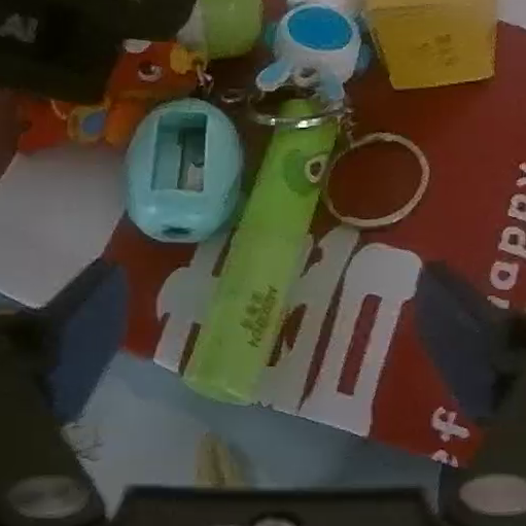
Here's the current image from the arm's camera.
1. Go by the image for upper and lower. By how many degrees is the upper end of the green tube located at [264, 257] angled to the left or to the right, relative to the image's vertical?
18° to the right
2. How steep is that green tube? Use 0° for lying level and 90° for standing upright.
0°
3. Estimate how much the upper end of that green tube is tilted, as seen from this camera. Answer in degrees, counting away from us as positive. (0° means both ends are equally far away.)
21
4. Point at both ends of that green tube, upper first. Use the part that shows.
[311, 114] and [216, 399]
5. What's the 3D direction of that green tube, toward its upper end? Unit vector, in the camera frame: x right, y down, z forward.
x=0.30, y=-0.90, z=0.33
